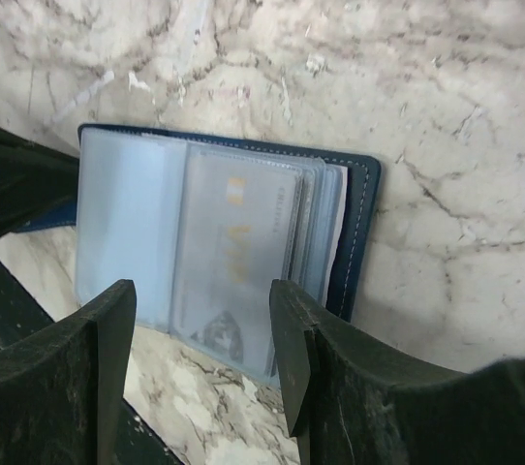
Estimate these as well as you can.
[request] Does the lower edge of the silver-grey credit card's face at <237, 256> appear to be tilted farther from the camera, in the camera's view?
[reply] Yes
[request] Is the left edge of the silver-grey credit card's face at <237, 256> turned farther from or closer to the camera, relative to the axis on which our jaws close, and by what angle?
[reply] 35 degrees farther from the camera
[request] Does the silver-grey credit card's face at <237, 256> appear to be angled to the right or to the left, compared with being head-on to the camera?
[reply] To the left
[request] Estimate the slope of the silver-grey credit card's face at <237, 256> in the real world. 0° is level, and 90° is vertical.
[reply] 2 degrees
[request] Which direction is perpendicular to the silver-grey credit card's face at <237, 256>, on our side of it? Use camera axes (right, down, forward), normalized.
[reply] (-0.49, 0.16, -0.86)
